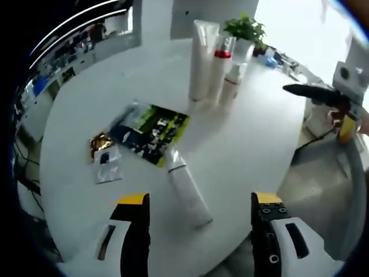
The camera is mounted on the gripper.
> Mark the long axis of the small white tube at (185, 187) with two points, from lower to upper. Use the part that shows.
(204, 225) and (169, 148)
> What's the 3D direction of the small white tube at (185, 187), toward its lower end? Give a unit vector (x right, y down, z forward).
x=0.37, y=0.76, z=-0.53
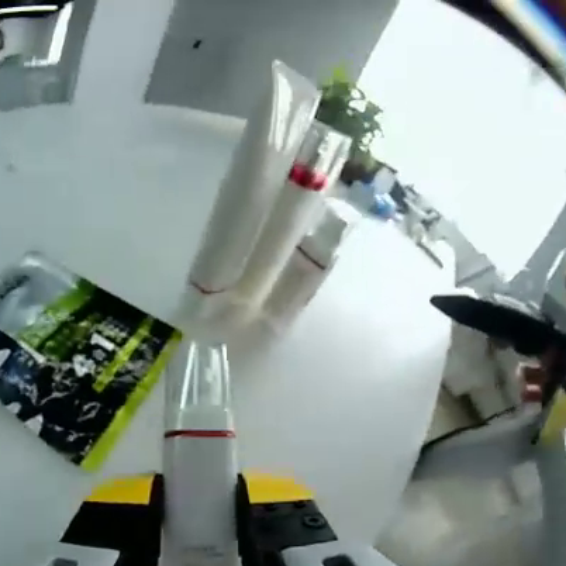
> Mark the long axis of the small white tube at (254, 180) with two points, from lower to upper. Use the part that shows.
(204, 294) and (302, 71)
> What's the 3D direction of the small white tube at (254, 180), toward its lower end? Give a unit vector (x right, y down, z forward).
x=-0.47, y=0.75, z=0.46
